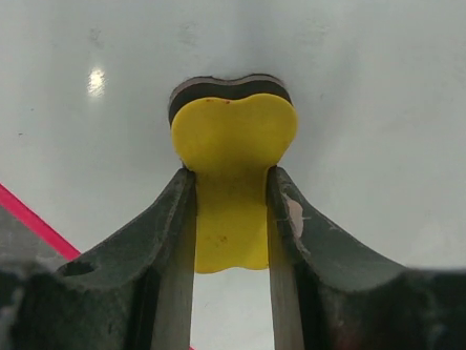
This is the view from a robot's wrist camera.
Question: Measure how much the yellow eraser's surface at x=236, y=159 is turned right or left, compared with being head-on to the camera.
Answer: 6 deg right

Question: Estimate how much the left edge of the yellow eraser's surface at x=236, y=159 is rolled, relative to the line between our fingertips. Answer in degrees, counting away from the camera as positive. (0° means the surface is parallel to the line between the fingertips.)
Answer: -6

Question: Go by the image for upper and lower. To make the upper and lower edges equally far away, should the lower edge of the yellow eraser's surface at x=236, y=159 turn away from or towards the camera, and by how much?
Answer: Turn it 18 deg towards the camera

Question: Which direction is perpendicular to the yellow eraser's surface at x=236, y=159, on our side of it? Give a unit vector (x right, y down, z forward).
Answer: [0.10, 0.33, -0.94]

